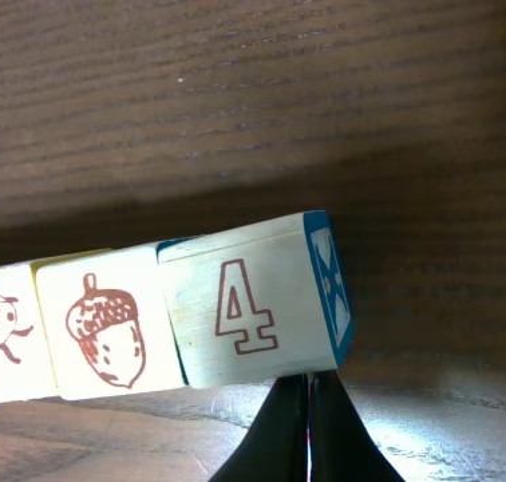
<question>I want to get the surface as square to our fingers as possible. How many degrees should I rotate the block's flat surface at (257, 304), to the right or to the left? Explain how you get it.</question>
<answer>Normal (right, down, forward): (-0.30, 0.07, -0.95)
Fingers: (0.10, -0.42, 0.90)
Result: turn it right by 12 deg</answer>
